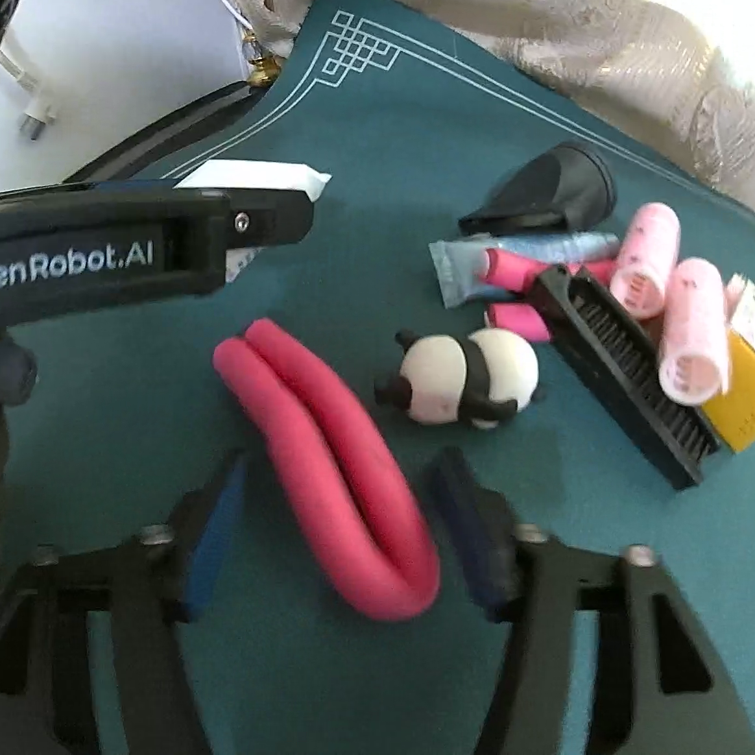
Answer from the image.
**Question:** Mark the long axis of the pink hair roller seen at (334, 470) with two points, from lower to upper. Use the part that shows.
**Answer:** (417, 614) and (257, 321)

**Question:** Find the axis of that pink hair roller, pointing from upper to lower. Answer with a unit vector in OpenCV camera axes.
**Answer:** [0.50, 0.73, -0.46]

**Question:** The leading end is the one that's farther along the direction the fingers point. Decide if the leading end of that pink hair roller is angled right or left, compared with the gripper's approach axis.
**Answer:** left

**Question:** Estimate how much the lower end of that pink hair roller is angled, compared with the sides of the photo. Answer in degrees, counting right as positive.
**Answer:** 29

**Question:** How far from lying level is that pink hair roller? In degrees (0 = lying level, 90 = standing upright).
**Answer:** 1 degree

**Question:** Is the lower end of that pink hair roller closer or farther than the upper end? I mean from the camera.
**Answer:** closer

